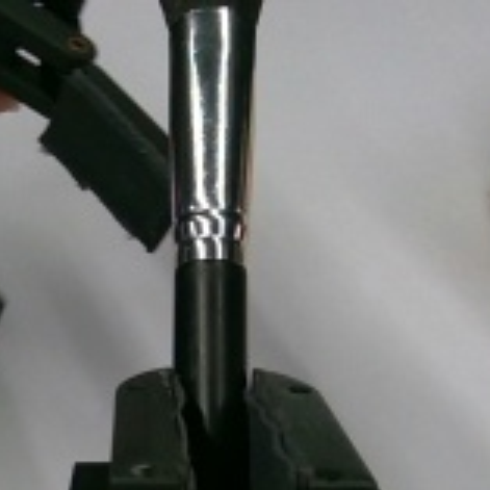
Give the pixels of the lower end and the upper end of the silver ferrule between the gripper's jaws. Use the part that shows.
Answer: (209, 261) and (215, 7)
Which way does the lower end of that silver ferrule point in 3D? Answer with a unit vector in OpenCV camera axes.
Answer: (-0.01, 0.96, -0.27)
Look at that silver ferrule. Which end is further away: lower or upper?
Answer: upper
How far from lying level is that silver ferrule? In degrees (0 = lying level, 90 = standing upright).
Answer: 30°
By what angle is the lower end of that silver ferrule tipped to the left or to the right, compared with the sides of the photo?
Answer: 1° left
